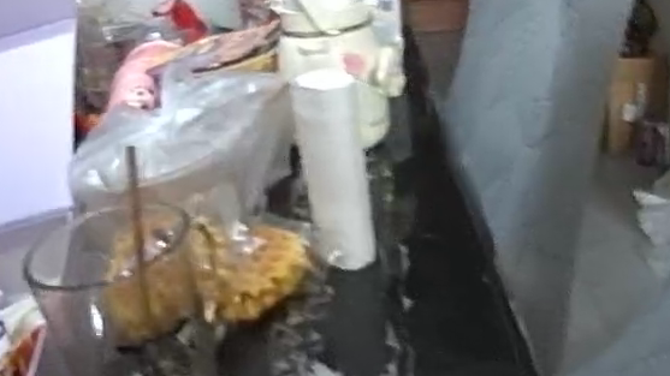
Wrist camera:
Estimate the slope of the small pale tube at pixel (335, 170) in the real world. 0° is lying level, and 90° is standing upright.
87°.
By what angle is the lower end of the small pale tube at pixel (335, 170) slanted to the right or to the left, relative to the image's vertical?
Right by 10°.
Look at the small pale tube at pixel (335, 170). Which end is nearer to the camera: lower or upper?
Upper.
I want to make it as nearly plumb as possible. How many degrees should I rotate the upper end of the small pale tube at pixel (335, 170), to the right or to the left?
Turn it right by 3°.
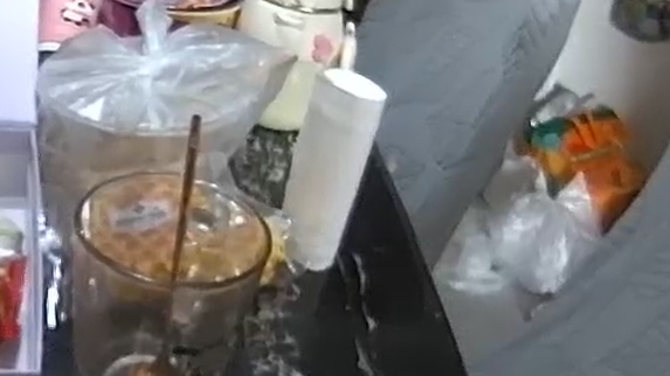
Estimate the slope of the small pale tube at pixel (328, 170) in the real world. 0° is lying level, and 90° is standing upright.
87°.
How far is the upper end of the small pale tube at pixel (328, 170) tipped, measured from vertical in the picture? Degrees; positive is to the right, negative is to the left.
13
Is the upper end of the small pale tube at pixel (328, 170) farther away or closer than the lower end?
Closer.
